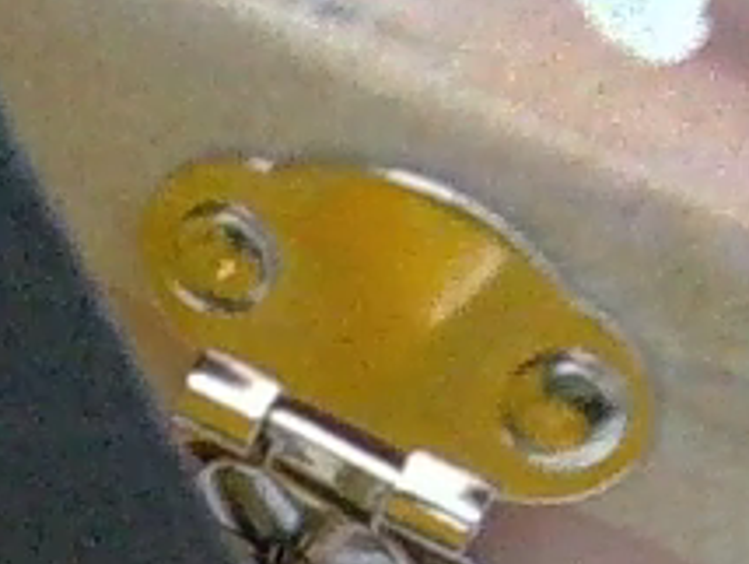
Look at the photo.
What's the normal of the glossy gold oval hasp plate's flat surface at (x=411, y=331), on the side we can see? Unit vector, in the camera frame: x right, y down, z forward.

[-0.36, 0.50, -0.78]

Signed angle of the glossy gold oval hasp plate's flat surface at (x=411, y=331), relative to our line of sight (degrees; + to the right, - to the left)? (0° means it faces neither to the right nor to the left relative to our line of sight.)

-24

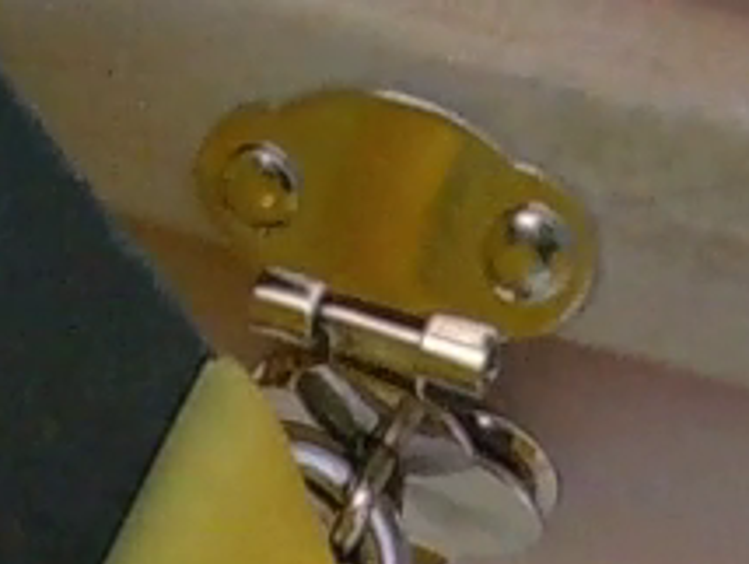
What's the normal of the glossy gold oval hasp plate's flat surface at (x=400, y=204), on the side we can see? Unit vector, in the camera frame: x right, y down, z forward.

[-0.33, 0.47, -0.82]

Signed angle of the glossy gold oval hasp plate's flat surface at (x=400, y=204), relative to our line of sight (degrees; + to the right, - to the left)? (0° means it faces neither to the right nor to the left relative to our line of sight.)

-20

